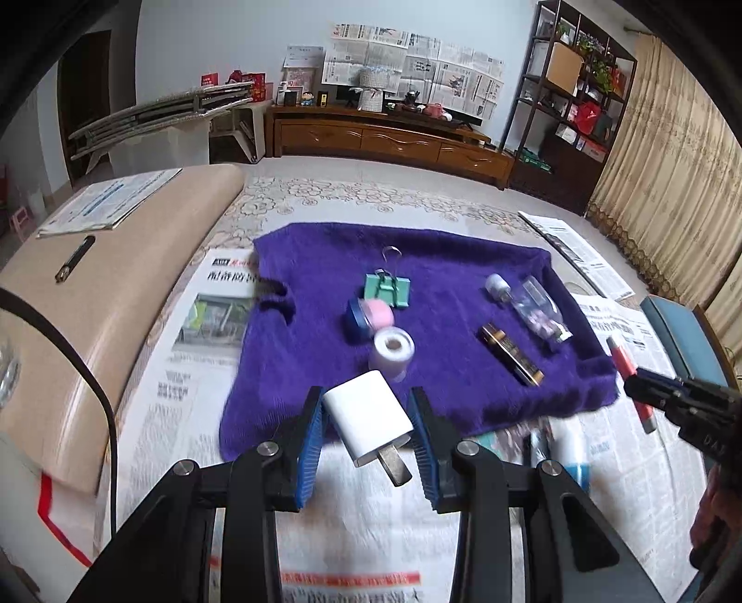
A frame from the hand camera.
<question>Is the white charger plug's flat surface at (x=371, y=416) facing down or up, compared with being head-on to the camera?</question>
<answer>Up.</answer>
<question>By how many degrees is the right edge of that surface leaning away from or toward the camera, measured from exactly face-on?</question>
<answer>Toward the camera by 1 degree.</answer>
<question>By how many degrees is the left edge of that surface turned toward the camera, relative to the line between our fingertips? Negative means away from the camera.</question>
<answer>-3</answer>
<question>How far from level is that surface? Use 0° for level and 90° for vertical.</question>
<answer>10 degrees.</answer>
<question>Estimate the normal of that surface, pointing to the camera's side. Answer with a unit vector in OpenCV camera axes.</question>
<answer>x=-0.03, y=-0.66, z=-0.75</answer>
